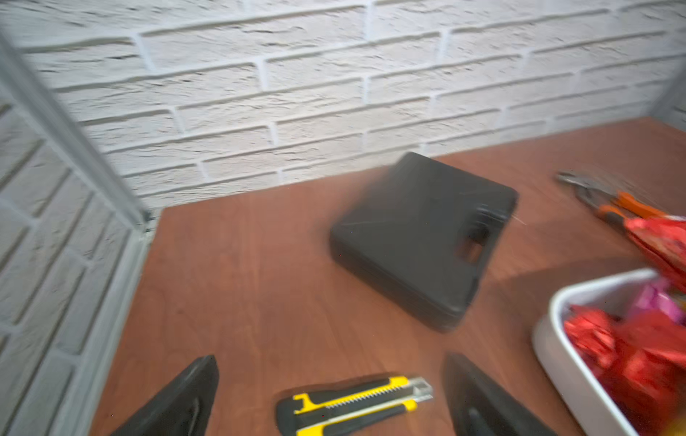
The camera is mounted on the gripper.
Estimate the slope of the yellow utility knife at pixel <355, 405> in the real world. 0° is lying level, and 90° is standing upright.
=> 3 deg.
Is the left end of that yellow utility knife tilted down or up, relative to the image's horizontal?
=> Down.
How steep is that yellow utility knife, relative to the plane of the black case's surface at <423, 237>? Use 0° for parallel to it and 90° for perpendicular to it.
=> 4 deg.
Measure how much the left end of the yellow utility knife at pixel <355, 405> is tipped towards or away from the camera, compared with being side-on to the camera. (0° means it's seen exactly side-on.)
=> 5 deg towards.
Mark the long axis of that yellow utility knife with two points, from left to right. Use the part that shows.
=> <276, 420> and <432, 389>
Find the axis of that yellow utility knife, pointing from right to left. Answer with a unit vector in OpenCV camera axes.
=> [-0.98, 0.12, -0.13]
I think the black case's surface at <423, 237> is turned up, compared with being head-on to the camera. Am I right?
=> Yes.
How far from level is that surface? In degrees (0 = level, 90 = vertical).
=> 1 deg.
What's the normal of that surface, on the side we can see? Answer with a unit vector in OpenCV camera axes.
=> [-0.05, -0.68, -0.73]
